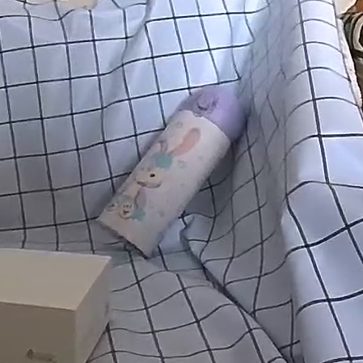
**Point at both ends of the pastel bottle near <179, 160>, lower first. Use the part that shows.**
<122, 239> and <236, 83>

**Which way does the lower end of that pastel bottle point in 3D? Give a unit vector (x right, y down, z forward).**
(-0.56, 0.80, -0.24)

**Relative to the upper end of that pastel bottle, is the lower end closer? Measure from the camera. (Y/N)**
Y

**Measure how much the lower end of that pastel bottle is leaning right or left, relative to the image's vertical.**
Left by 36 deg.

